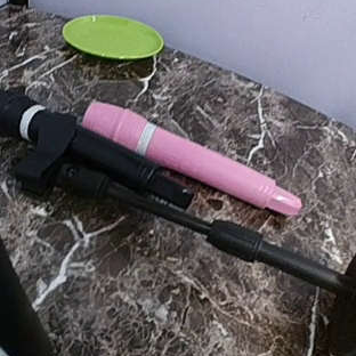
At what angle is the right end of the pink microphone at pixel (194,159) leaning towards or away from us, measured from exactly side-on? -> 5 degrees away from us
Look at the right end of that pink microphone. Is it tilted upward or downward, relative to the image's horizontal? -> Downward
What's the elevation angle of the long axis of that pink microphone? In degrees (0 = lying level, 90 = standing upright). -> 5 degrees
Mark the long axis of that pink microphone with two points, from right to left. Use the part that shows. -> (299,212) and (85,112)
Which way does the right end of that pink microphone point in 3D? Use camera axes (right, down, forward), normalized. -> x=0.91, y=0.41, z=0.06
